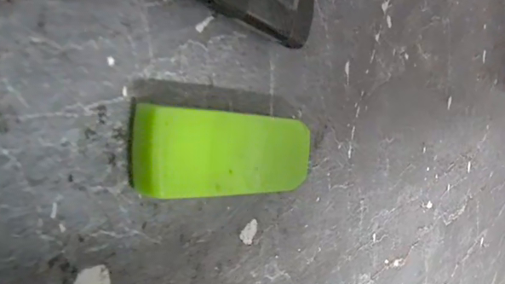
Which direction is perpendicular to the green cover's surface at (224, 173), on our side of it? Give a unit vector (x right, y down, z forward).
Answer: x=0.78, y=0.12, z=-0.62
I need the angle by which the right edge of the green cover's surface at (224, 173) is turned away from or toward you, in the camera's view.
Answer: away by 49 deg
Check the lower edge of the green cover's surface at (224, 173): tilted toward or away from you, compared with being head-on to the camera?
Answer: away
